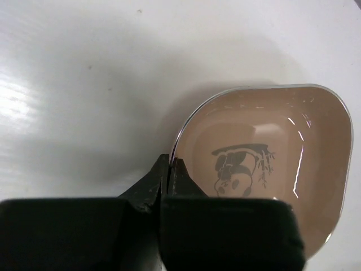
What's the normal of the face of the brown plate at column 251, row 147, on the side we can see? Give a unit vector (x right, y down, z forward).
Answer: [0.37, 0.16, -0.91]
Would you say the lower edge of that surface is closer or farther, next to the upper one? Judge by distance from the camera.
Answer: farther
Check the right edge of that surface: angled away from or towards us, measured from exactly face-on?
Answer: away
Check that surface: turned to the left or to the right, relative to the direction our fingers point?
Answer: right
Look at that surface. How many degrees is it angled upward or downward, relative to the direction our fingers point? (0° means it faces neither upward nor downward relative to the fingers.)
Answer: up by 40°
